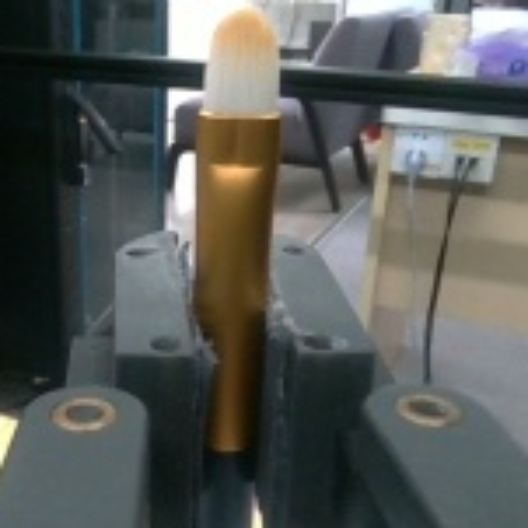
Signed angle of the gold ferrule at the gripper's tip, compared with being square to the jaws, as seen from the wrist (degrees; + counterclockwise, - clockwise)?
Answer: 1
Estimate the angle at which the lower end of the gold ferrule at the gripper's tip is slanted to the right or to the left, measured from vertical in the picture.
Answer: 0 degrees
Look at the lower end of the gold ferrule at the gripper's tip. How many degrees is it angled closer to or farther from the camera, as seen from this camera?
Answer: 5 degrees farther
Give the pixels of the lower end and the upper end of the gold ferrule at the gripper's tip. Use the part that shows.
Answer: (234,450) and (236,113)
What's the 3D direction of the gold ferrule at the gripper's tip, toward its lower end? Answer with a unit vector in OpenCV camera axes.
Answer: x=-0.01, y=1.00, z=0.06
